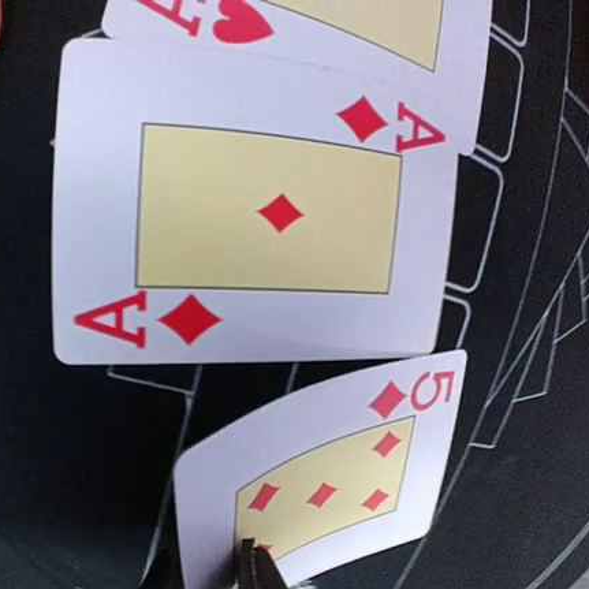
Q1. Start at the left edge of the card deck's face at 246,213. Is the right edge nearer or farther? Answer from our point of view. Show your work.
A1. Normal (right, down, forward): [0.38, 0.20, -0.90]
Result: Farther

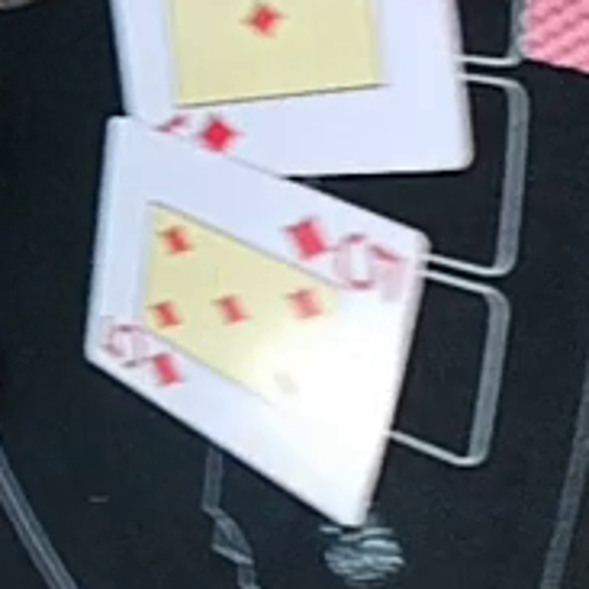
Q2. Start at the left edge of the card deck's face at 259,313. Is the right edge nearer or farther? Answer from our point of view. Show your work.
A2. Normal (right, down, forward): [-0.65, 0.19, -0.74]
Result: Nearer

